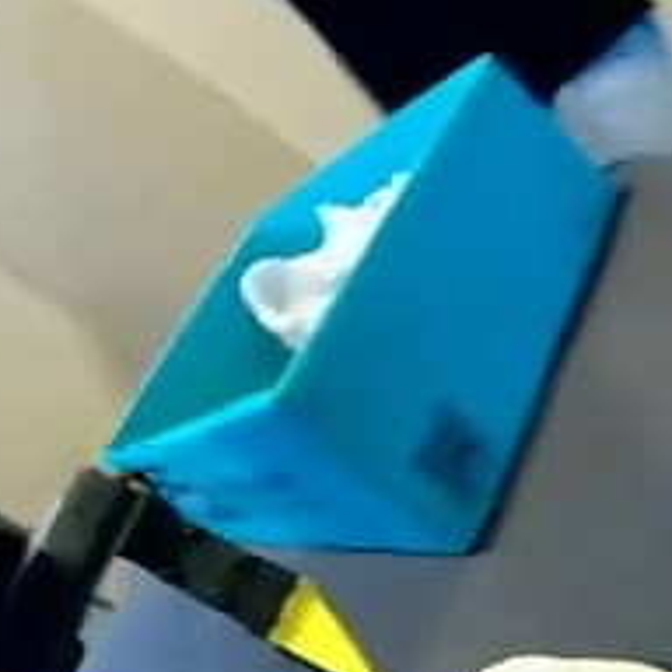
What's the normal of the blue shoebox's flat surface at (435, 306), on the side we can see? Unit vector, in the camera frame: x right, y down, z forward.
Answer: x=0.51, y=-0.21, z=-0.83
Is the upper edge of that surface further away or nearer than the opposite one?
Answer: Further away
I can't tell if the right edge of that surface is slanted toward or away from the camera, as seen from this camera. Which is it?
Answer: Away from the camera
